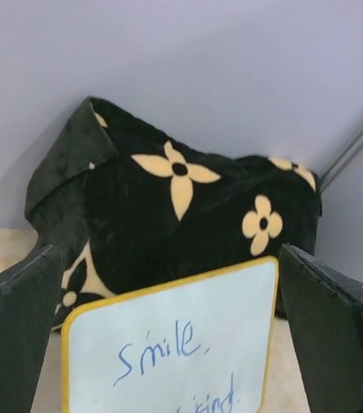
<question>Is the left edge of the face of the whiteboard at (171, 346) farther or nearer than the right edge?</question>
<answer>nearer</answer>
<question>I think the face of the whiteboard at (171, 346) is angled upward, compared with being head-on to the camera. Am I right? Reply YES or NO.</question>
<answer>NO</answer>
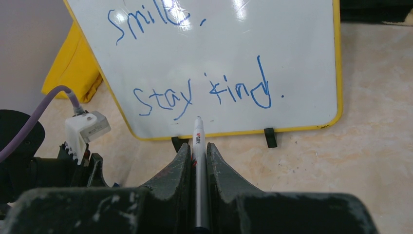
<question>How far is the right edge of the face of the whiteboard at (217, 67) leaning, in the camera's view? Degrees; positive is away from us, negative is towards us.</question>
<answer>-17</answer>
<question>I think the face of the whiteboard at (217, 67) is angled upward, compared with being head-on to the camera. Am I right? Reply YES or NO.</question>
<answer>NO</answer>
